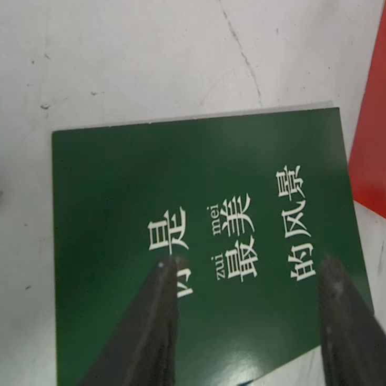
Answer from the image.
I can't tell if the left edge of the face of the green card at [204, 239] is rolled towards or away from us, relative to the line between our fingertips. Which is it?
towards us
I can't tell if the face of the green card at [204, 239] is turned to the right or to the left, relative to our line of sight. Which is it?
to the right
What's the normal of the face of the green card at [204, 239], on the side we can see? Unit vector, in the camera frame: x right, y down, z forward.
(0.39, -0.01, -0.92)
